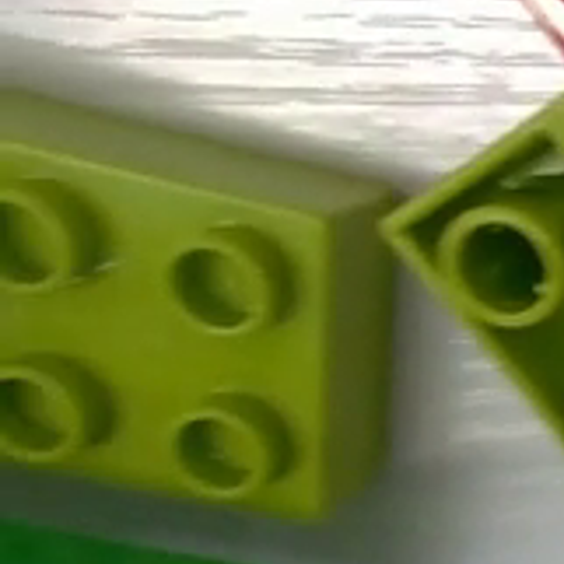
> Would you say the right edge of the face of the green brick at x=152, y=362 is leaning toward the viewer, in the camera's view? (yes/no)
Yes
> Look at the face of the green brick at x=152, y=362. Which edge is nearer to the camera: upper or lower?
The upper edge
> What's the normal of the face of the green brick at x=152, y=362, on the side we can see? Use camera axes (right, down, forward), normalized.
(-0.34, 0.23, -0.91)
